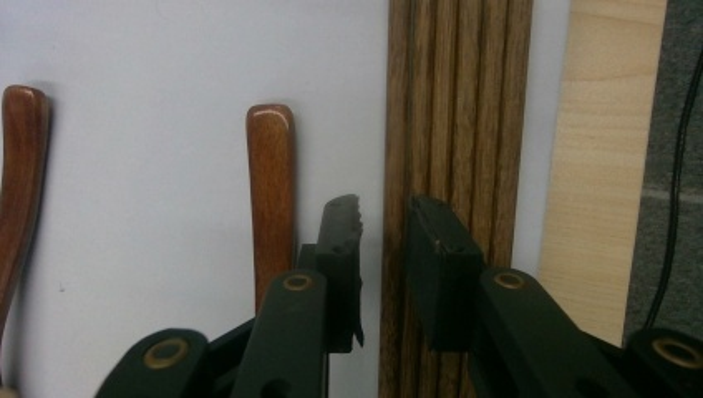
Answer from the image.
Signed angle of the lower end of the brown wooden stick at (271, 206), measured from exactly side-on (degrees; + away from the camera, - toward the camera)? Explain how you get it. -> Ends: lower (272, 309); upper (271, 104)
Axis, upper to lower (right, down, forward): (0.00, 1.00, 0.02)
Result: 2
